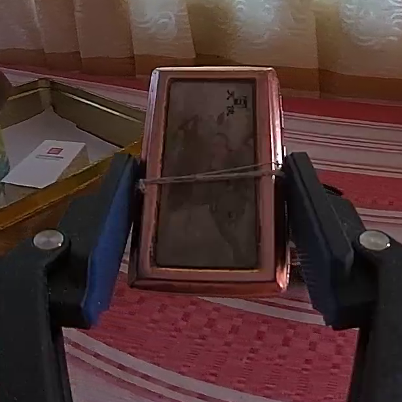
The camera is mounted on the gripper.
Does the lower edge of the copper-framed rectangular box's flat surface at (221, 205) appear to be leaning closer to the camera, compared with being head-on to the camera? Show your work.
Normal (right, down, forward): x=-0.08, y=-0.30, z=-0.95
Result: Yes
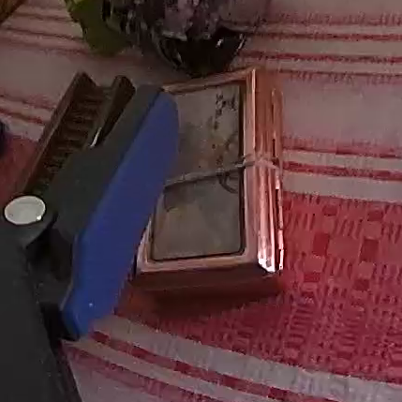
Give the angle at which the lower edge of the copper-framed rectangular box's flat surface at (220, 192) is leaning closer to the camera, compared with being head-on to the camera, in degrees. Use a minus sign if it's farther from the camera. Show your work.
Normal (right, down, forward): x=-0.38, y=-0.45, z=-0.81
Result: 29
